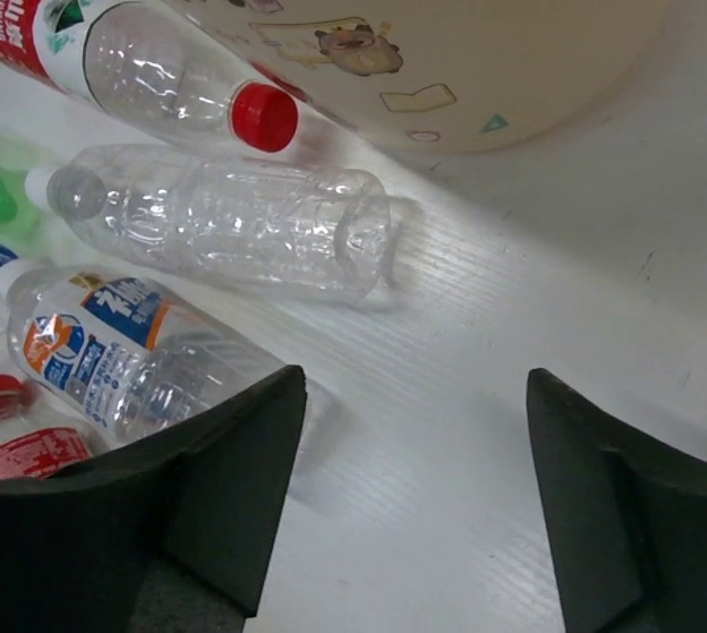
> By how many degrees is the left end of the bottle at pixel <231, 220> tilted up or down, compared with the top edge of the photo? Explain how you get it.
Ends: left <26, 188>; right <392, 246>
Result: Up by 9°.
